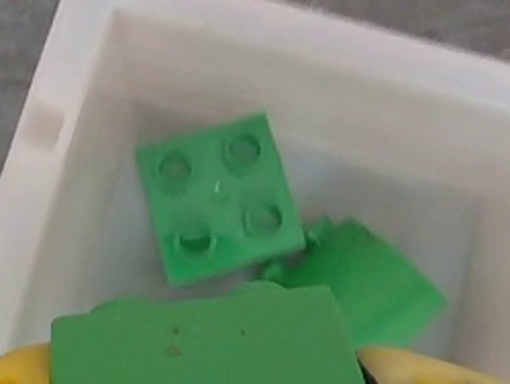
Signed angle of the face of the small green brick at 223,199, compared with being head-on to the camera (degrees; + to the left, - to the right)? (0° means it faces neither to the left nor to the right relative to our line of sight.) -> -2
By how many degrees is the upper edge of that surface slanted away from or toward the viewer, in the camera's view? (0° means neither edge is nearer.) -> Away by 5°
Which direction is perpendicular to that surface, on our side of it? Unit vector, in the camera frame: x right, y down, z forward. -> (0.08, -0.09, -0.99)
